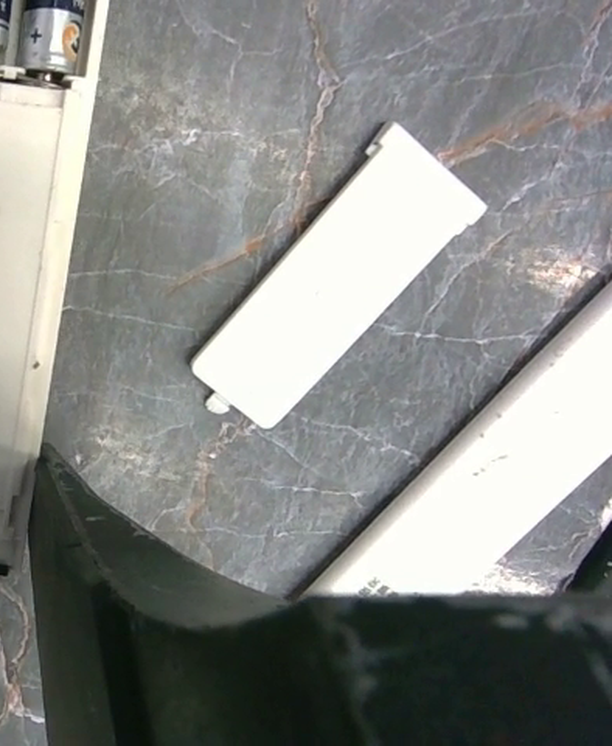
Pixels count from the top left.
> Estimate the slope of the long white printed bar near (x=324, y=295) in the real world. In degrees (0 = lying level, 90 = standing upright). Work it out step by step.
Ends: upper (x=447, y=152); lower (x=221, y=416)
Axis, lower to upper (right, down, forward): x=0.62, y=-0.78, z=0.07
Up: x=0.42, y=0.27, z=-0.87
Result: 1 degree
